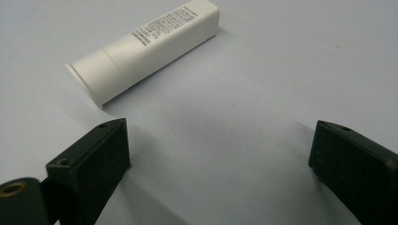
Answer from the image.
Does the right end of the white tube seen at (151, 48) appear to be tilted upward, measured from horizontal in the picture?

yes

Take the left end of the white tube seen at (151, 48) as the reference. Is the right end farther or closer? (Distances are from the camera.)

farther

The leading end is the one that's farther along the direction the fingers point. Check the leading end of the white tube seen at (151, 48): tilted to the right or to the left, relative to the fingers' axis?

right

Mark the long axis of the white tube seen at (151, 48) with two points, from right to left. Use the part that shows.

(218, 9) and (83, 88)

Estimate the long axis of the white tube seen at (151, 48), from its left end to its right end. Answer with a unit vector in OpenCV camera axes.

(0.73, -0.59, 0.35)

